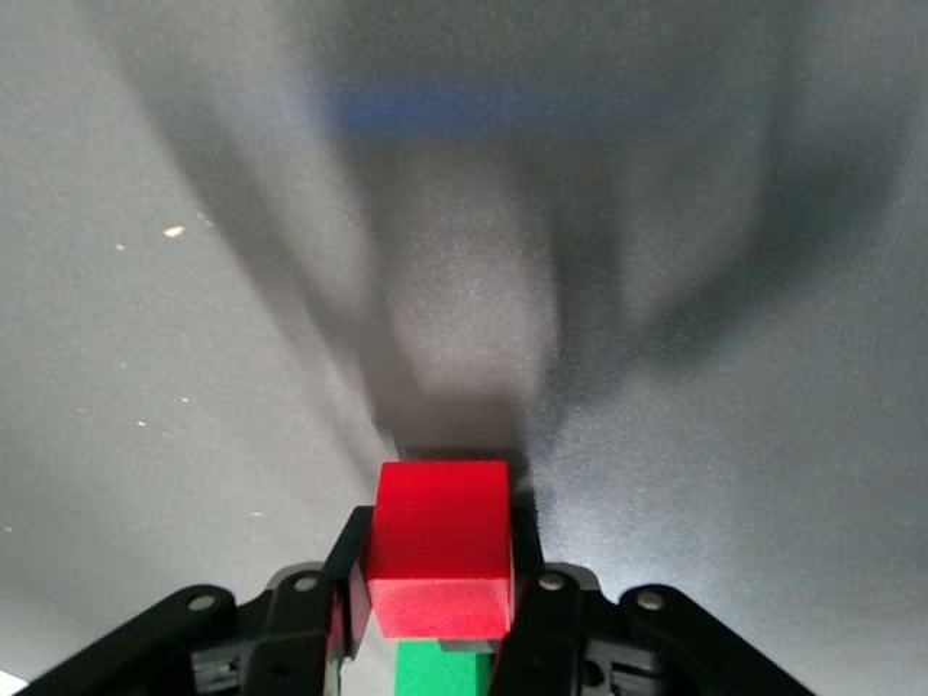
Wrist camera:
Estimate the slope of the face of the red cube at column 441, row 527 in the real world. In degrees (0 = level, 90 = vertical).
88 degrees

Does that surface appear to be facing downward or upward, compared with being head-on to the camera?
Up

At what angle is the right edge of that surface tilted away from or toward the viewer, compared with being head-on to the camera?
2 degrees toward

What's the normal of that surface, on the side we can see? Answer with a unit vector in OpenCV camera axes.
[-0.01, -0.73, -0.69]

